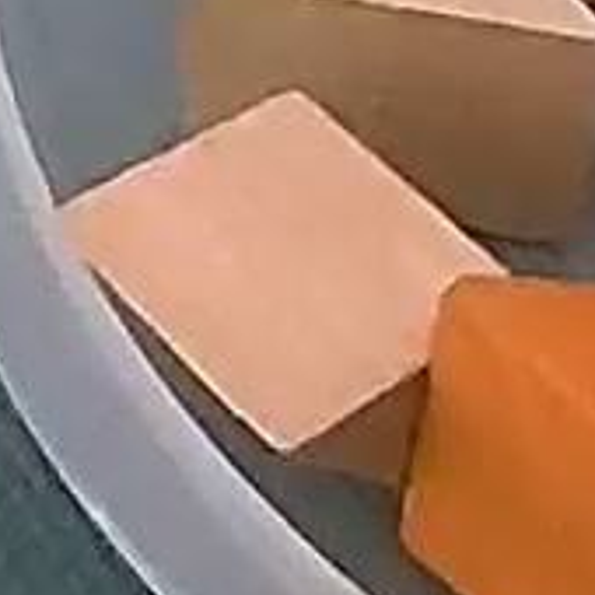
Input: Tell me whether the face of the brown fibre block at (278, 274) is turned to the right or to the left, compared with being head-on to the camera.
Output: to the right
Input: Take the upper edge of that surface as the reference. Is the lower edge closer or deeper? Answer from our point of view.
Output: closer
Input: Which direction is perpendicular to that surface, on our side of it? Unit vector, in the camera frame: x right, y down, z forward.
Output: x=0.20, y=-0.62, z=-0.76
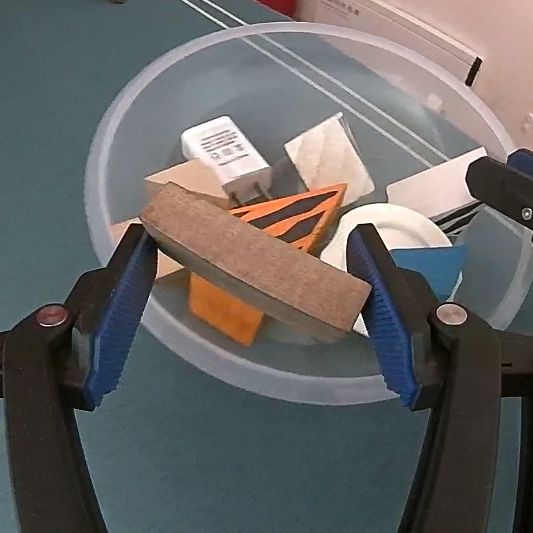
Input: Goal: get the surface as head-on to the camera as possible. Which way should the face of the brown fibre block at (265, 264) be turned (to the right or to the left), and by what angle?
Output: 0 deg
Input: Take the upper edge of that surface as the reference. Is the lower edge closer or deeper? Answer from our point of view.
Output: closer
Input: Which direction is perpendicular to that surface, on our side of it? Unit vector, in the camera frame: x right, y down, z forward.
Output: x=0.01, y=-0.29, z=-0.96
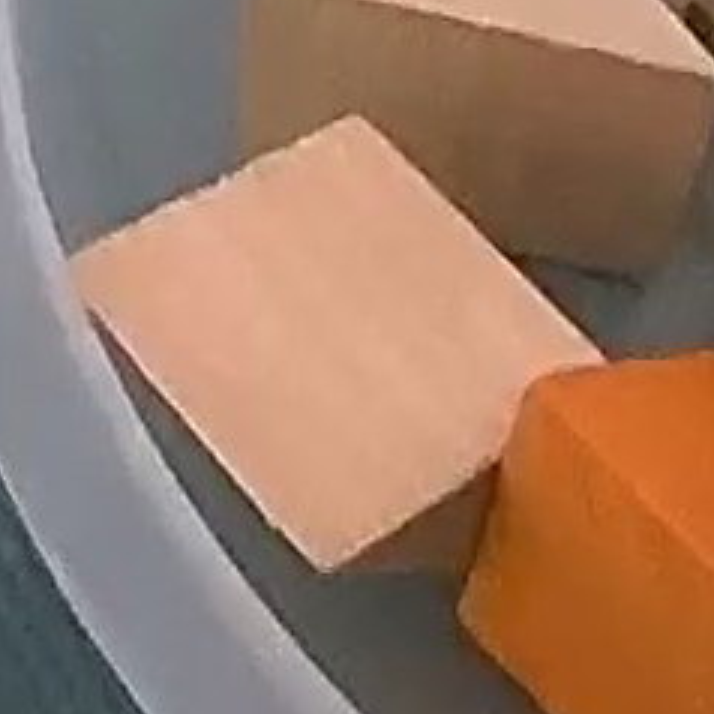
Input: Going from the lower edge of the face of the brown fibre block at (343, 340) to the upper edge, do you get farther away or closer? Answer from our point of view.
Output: farther away
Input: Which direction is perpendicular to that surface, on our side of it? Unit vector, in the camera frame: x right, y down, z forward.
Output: x=0.21, y=-0.54, z=-0.82
